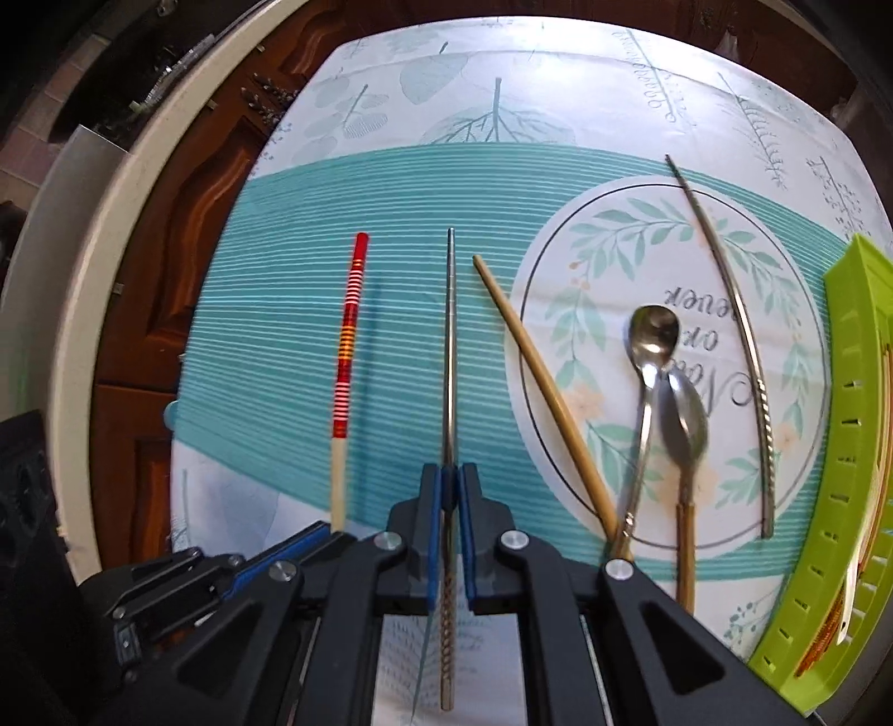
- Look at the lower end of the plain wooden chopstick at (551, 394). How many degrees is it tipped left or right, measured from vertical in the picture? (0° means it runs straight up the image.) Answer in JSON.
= {"direction": "right", "degrees": 27}
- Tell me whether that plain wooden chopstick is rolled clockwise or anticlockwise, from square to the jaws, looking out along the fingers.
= Anticlockwise.
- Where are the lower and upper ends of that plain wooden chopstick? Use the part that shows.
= (616, 539) and (474, 255)
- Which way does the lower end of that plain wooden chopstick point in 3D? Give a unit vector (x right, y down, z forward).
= [0.41, 0.87, -0.28]
